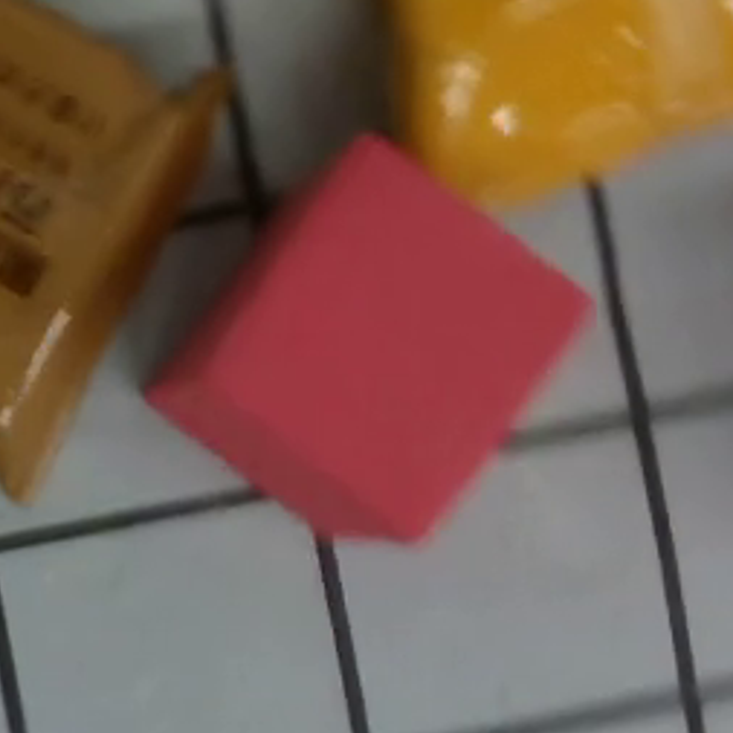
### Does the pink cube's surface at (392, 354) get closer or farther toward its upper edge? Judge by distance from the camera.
Farther

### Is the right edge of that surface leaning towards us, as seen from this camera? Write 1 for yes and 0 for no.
0

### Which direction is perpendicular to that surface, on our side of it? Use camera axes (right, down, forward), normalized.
x=0.29, y=-0.15, z=-0.95

